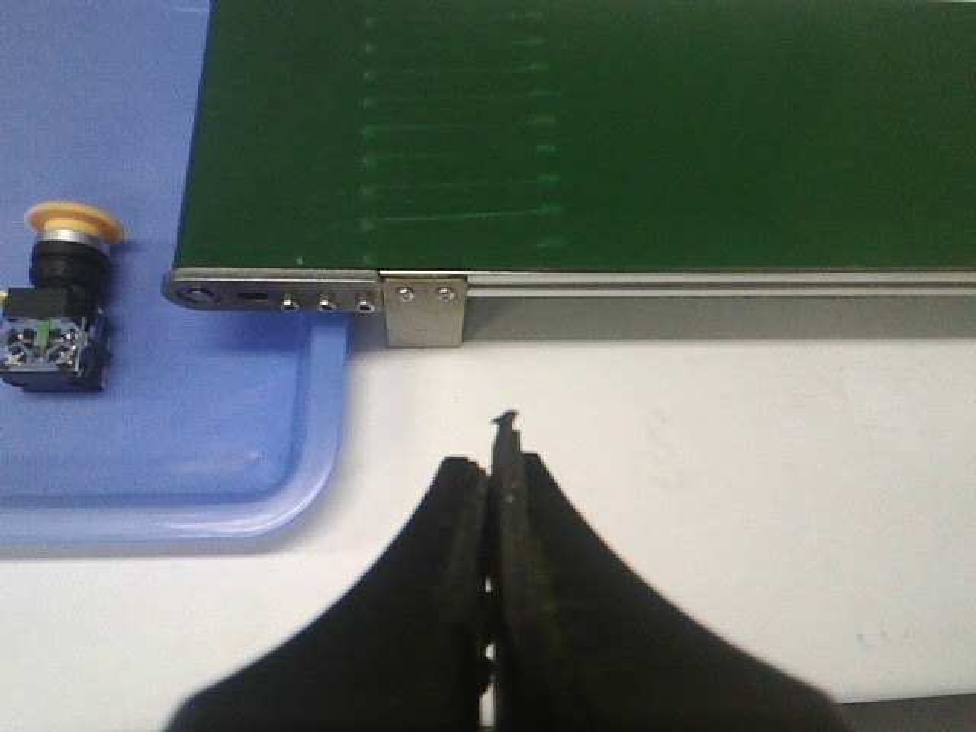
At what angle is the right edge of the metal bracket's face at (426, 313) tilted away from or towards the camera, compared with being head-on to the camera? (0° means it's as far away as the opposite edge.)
away by 3°
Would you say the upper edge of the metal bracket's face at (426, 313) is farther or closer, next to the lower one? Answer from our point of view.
closer
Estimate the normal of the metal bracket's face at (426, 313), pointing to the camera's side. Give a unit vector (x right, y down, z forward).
(0.05, 0.93, -0.35)
